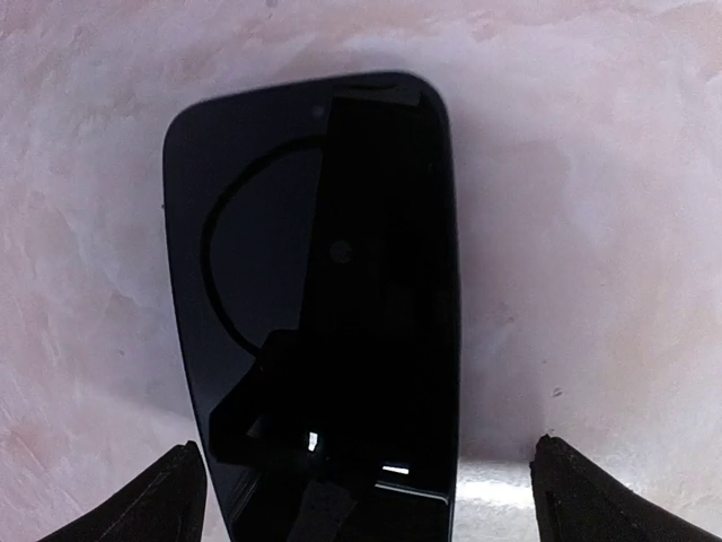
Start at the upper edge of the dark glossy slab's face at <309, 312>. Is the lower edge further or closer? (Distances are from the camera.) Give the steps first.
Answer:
Normal (right, down, forward): x=-0.14, y=0.12, z=-0.98
Result: further
